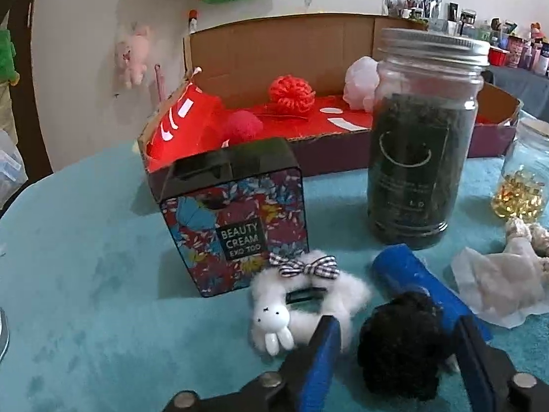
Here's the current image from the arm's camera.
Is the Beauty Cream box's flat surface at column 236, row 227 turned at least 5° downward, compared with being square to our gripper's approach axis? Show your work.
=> Normal (right, down, forward): x=0.17, y=0.54, z=-0.83
Fingers: x=0.37, y=-0.14, z=0.92
Result: Yes
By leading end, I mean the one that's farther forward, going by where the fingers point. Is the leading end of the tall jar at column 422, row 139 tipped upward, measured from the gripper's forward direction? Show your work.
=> Ends: lower column 401, row 247; upper column 442, row 32
Axis, upper to lower (right, down, forward): x=0.10, y=0.84, z=0.54
Fingers: x=0.37, y=-0.14, z=0.92
Result: No
